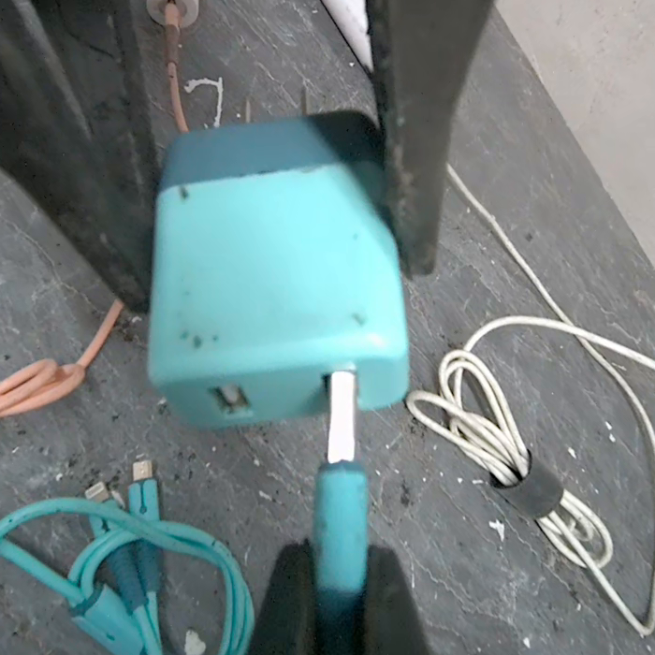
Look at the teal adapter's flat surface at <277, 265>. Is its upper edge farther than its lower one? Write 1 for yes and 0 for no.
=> 1
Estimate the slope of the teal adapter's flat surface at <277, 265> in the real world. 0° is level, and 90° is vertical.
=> 41 degrees
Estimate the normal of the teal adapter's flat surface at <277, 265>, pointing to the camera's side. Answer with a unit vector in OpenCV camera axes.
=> x=-0.07, y=-0.37, z=-0.93
